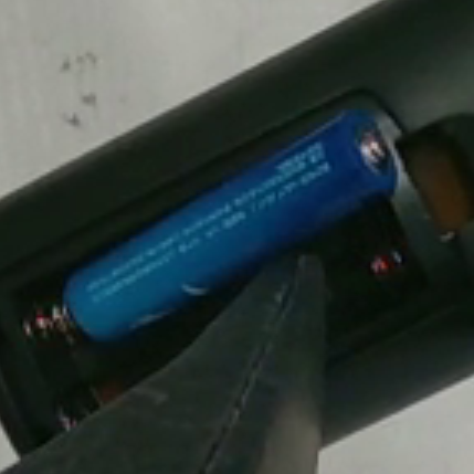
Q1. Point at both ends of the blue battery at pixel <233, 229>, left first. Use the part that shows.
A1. <73, 320> and <387, 141>

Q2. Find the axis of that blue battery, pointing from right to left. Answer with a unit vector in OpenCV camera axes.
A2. [-0.83, 0.48, 0.28]

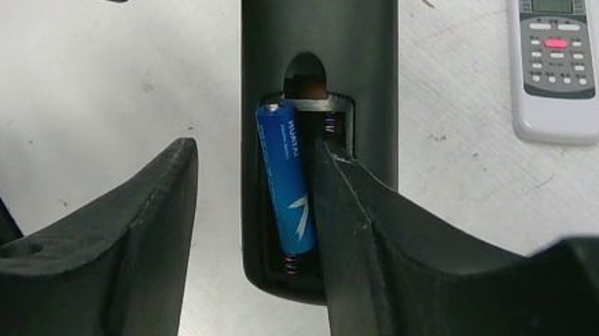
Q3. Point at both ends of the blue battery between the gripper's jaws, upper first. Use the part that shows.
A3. <273, 103> and <301, 254>

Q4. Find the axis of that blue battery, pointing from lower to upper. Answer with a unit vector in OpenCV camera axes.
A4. [-0.17, -0.95, -0.26]

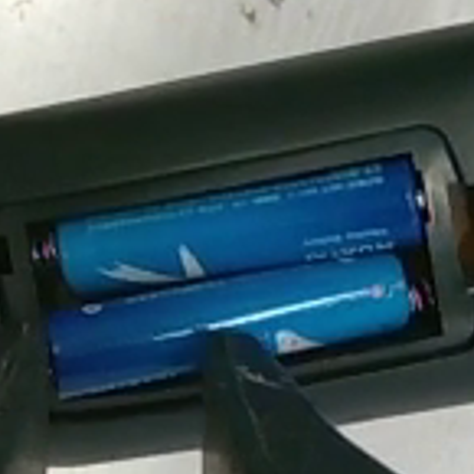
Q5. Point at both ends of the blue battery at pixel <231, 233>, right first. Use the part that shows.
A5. <424, 201> and <40, 265>

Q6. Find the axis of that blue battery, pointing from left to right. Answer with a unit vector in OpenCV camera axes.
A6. [0.98, -0.17, -0.09]

